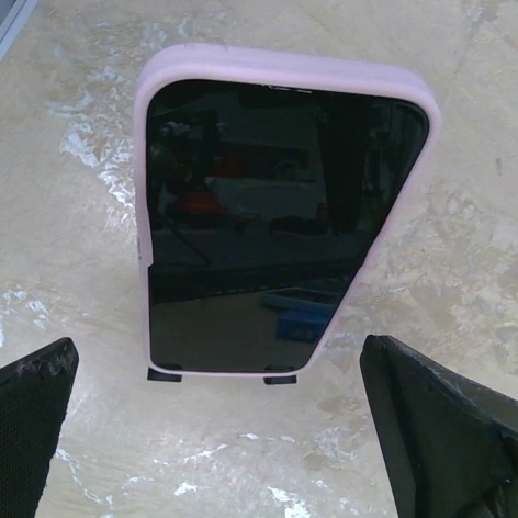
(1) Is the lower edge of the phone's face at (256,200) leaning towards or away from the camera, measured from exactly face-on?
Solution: away from the camera
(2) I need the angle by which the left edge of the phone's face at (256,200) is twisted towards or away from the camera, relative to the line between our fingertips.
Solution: 3° towards the camera
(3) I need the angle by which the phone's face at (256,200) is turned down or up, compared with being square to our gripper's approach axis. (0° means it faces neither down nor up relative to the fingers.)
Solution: 5° down
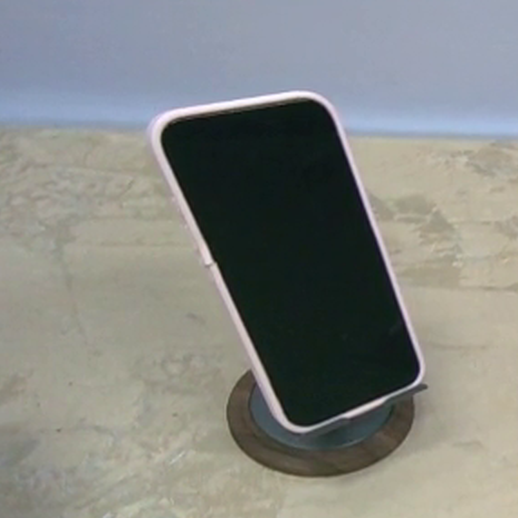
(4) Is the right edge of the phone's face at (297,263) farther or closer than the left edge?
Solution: farther
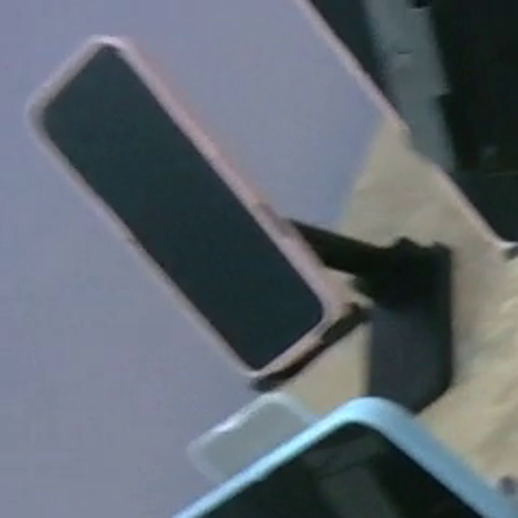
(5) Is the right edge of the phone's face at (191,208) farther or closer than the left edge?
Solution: closer
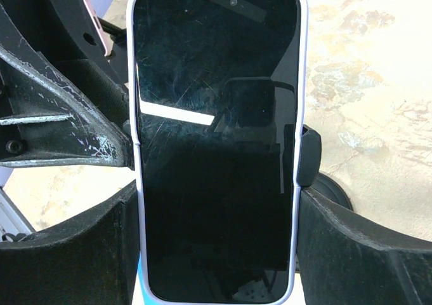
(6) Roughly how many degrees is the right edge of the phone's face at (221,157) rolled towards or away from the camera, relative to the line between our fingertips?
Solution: 2° towards the camera
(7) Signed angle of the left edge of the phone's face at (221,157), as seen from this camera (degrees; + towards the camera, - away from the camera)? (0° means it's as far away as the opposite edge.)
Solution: -2
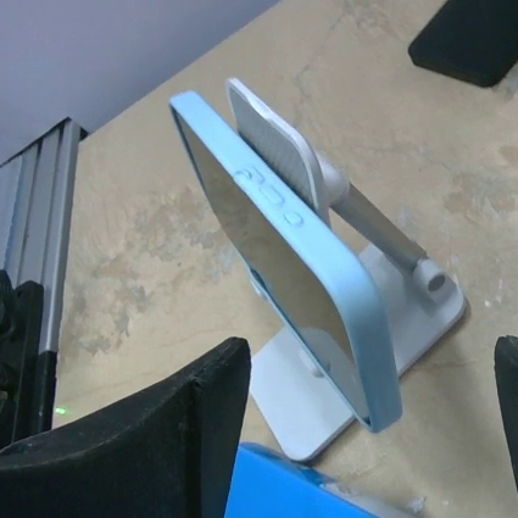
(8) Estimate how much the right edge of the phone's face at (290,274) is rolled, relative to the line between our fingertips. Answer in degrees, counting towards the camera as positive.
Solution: 56
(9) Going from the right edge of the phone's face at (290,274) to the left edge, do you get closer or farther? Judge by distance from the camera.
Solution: farther
